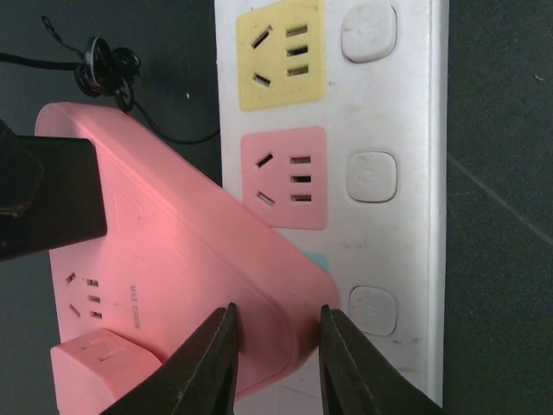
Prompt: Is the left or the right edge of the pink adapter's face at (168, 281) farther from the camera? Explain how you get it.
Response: Normal (right, down, forward): x=-0.51, y=0.08, z=-0.86
Result: The left edge

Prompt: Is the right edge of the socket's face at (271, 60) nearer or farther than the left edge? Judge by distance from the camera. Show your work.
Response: Normal (right, down, forward): x=-0.50, y=0.13, z=-0.86
Result: Nearer

